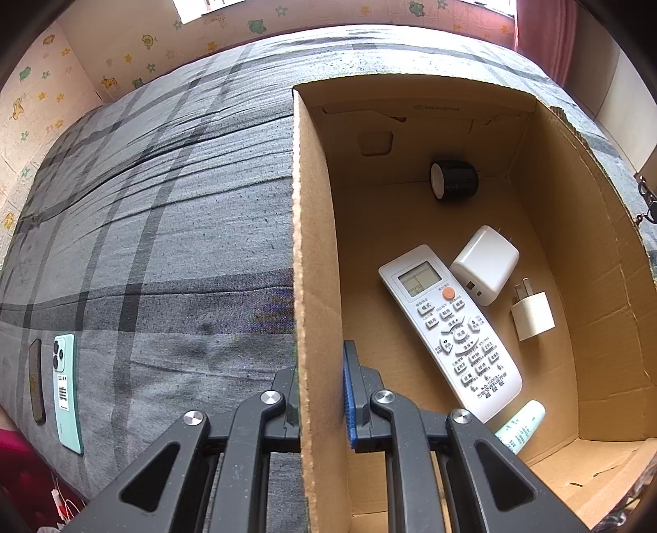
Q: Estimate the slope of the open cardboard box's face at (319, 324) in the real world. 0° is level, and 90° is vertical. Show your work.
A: Normal (right, down, forward): (0.93, -0.22, -0.29)
Up: (-0.09, -0.44, -0.89)
Result: 74 degrees
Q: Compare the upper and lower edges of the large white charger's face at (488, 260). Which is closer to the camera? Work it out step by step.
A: Normal (right, down, forward): (-0.15, -0.44, -0.89)
Result: lower
